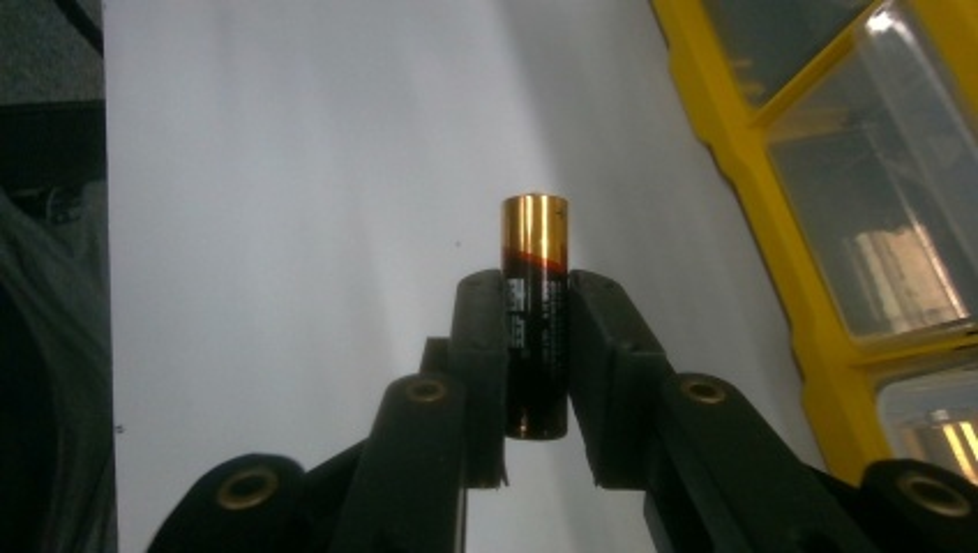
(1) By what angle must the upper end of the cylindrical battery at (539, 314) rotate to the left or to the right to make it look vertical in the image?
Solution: turn it 1° left
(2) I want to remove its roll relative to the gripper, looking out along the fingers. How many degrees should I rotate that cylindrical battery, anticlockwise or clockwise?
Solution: 0°
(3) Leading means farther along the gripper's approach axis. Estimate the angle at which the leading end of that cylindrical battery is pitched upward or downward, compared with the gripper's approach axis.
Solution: 72° up
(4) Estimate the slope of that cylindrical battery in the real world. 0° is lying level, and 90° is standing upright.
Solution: 19°
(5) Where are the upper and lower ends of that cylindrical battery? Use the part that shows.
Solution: (540, 194) and (537, 439)
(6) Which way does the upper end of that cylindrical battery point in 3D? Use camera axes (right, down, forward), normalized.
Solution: (0.01, -1.00, 0.00)
